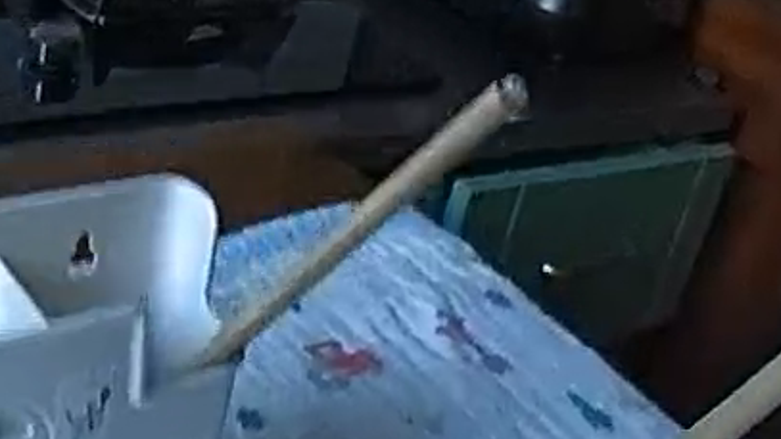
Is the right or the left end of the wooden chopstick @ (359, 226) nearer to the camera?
right
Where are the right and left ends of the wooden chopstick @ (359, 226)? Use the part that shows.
(523, 81) and (193, 370)
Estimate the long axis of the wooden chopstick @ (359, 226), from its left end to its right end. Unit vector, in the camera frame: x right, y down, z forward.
x=0.67, y=-0.58, z=-0.46
